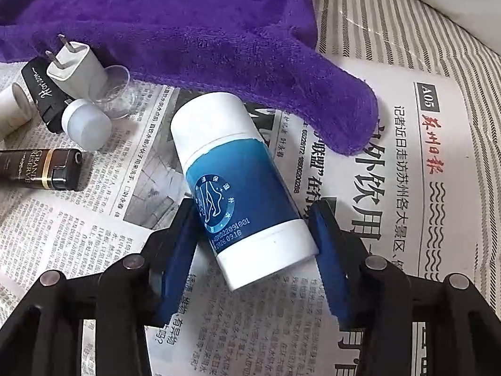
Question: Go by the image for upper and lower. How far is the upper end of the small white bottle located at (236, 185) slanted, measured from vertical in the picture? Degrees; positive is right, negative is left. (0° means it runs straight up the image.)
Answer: -22

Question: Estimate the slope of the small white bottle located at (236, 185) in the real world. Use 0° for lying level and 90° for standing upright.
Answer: 0 deg

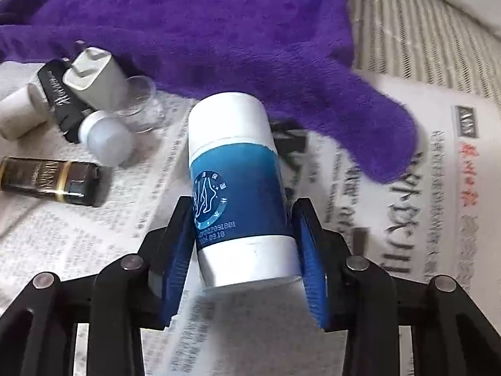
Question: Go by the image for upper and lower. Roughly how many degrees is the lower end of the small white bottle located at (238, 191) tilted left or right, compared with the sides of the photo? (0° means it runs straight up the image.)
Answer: 7 deg right

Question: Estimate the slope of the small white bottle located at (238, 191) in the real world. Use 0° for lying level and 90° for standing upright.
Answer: 3 deg

